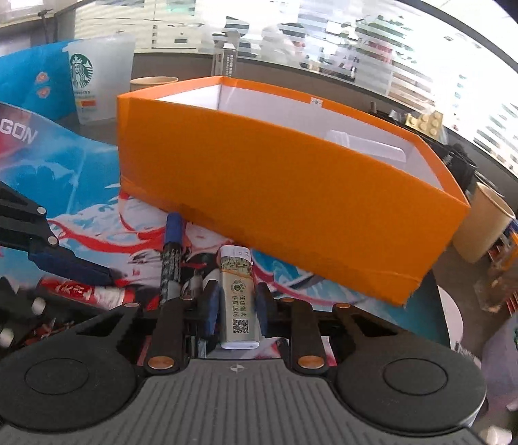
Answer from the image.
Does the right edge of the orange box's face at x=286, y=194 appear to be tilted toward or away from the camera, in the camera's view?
toward

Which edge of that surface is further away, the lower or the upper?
lower

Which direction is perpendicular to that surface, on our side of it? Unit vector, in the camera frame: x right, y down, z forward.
x=-0.36, y=0.52, z=-0.77

